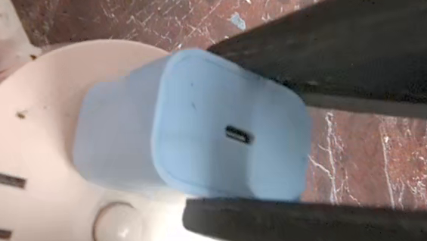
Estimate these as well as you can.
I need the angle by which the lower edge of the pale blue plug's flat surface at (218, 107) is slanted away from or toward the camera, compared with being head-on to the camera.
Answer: 5° toward the camera
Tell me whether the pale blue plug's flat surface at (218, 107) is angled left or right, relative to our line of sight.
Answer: right
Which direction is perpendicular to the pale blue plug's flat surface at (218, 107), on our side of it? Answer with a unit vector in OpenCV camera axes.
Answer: [0.60, -0.05, -0.80]
